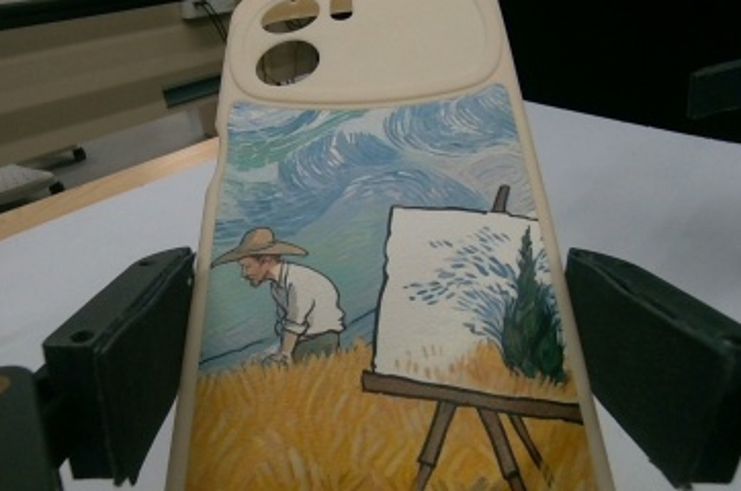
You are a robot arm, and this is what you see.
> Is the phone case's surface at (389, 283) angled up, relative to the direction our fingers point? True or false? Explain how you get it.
Normal (right, down, forward): (0.02, -0.40, -0.92)
Fingers: (-0.08, -0.30, 0.95)
Result: True.
